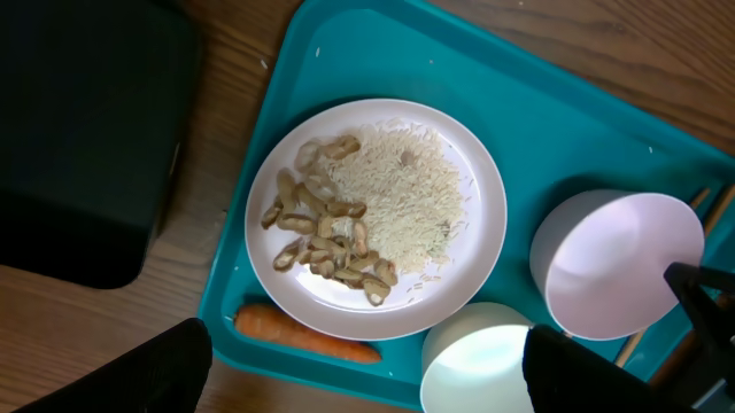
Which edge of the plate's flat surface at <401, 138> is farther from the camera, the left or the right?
the right edge
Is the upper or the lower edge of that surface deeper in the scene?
the lower edge
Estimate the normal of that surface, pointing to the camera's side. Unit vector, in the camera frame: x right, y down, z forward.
(0.10, 0.34, -0.93)
